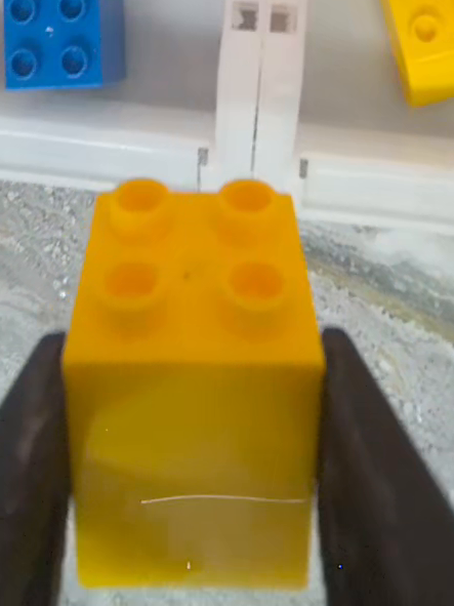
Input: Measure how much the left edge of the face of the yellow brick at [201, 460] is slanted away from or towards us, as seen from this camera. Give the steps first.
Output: Normal (right, down, forward): [0.07, 0.58, -0.81]
Result: 3° towards
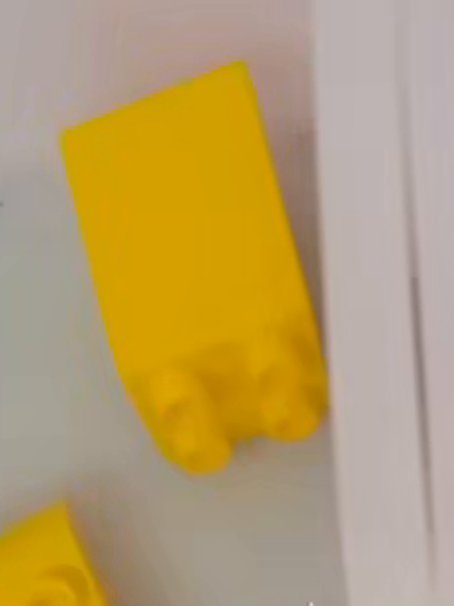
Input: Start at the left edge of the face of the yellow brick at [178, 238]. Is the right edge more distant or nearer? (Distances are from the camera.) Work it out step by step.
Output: Normal (right, down, forward): [-0.20, -0.44, -0.88]
Result: nearer
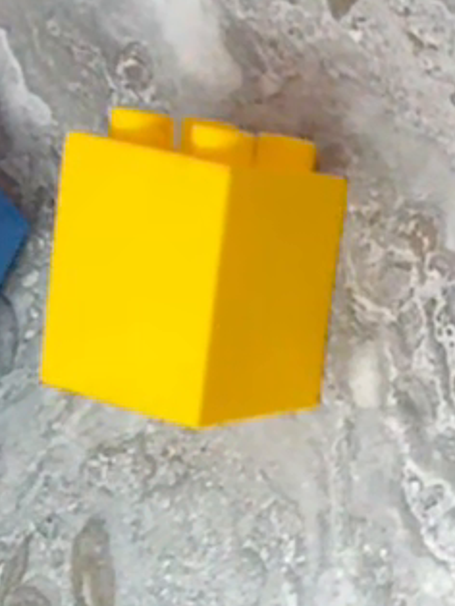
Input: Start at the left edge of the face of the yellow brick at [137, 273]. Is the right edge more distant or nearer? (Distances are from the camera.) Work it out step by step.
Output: Normal (right, down, forward): [-0.61, 0.03, -0.79]
Result: nearer
